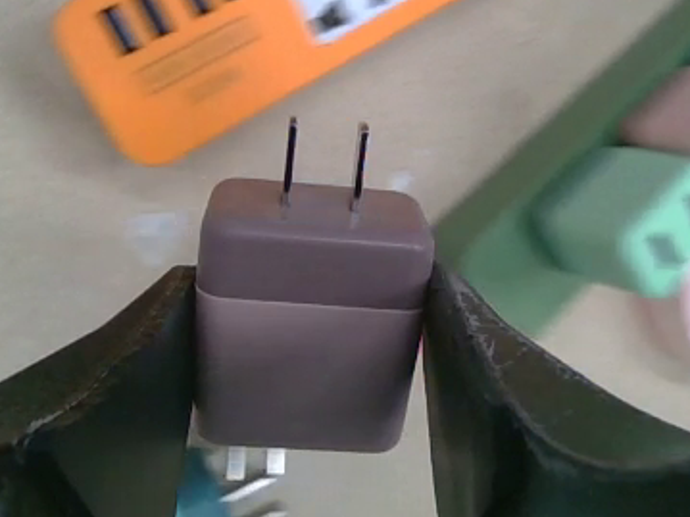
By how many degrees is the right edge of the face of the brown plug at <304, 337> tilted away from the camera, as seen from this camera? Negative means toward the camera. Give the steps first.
Normal (right, down, forward): [0.09, 0.49, -0.87]
Result: 3

